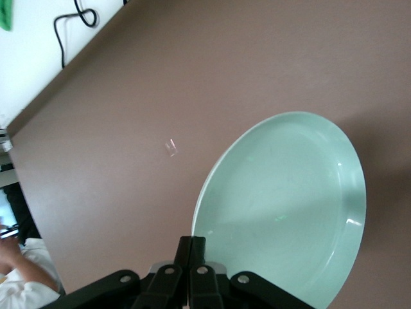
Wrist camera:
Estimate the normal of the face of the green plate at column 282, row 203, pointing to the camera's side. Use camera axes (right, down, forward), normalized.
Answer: [0.34, 0.14, -0.93]
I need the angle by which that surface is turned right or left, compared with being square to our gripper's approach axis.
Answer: 21 degrees right
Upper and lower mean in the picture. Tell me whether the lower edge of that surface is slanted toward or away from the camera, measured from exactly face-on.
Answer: away
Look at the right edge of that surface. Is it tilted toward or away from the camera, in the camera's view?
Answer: away
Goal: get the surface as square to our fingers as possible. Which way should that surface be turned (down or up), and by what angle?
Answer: turn it 5 degrees up
